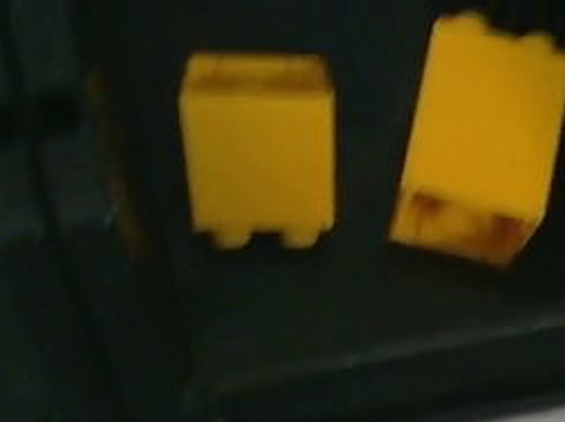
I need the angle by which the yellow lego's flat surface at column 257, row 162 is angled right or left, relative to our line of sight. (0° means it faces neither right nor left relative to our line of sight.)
0°
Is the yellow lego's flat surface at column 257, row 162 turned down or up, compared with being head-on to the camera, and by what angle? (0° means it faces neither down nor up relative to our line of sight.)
17° down
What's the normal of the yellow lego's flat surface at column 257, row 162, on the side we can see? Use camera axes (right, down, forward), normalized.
[0.02, 0.34, -0.94]
